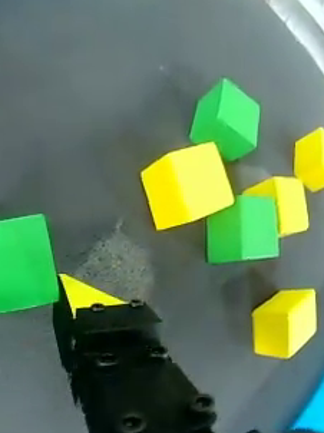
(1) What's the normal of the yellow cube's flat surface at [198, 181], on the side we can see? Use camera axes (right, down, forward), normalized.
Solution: [0.48, -0.12, -0.87]
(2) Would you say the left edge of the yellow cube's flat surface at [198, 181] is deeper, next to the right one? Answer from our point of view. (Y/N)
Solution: N
